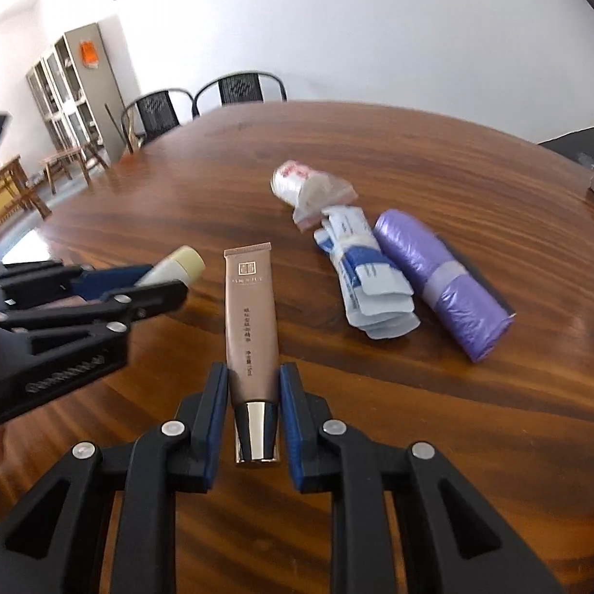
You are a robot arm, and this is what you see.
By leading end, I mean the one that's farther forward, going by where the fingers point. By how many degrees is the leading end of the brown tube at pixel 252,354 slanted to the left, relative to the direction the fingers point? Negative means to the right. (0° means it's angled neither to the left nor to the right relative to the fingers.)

3

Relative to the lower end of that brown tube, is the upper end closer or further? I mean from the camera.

further

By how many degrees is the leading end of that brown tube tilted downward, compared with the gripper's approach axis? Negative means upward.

-36

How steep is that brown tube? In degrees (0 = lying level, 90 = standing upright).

3 degrees

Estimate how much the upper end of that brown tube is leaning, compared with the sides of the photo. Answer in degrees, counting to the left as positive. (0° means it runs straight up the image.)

3

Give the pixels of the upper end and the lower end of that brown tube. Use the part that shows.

246,243 and 258,463

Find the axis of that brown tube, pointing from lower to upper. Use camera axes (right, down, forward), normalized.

(-0.14, -0.77, 0.62)

